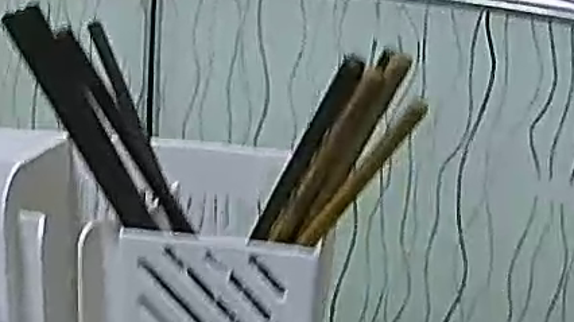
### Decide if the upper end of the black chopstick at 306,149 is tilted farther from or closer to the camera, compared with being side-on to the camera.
Closer.

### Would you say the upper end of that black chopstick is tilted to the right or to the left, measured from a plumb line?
Right.

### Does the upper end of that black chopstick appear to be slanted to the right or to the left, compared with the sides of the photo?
Right.

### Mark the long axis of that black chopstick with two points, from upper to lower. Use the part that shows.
358,56 and 255,242

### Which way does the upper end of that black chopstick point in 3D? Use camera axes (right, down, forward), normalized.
x=0.36, y=-0.68, z=-0.64

